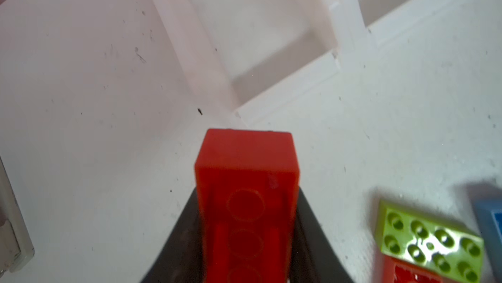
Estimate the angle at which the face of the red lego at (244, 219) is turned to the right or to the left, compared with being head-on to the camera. 3 deg left
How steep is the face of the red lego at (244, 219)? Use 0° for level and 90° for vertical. 25 deg
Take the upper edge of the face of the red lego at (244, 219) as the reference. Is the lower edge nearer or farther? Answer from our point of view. Farther
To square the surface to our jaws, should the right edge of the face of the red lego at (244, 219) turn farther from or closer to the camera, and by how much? Turn it 3 deg farther from the camera
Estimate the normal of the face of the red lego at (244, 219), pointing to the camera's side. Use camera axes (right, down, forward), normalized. (-0.02, 0.49, -0.87)
